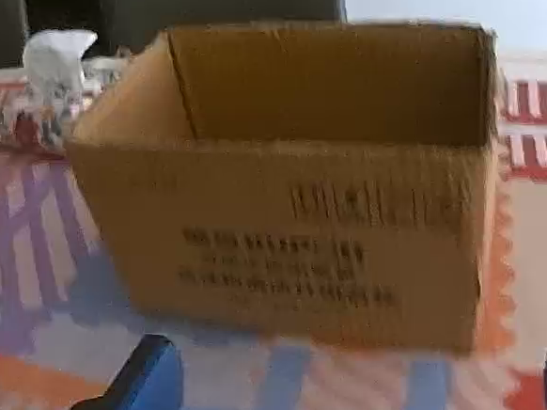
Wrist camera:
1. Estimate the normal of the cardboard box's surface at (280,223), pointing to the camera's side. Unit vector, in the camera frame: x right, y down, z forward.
x=-0.30, y=0.65, z=-0.70
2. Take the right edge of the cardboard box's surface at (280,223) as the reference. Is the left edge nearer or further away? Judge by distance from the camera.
Further away
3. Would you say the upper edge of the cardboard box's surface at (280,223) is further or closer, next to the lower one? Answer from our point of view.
Closer
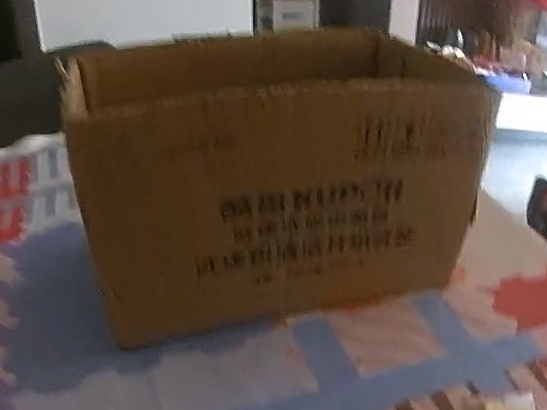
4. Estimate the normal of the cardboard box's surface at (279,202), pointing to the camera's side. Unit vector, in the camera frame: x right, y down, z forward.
x=0.29, y=0.51, z=-0.81
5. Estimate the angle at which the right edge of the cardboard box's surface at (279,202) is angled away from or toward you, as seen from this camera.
Away from me by 21 degrees
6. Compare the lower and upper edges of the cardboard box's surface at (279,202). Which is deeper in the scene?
The lower edge
